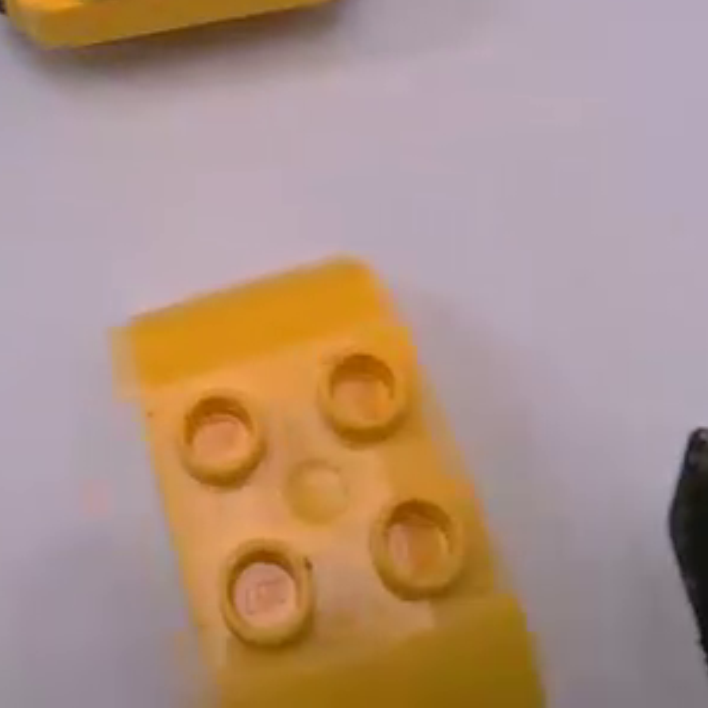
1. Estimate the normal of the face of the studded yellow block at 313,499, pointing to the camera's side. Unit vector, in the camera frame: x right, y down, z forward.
x=0.07, y=-0.31, z=-0.95
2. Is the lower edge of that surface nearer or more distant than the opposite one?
Nearer.
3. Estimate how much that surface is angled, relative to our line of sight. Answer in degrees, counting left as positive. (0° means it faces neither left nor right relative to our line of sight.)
-2
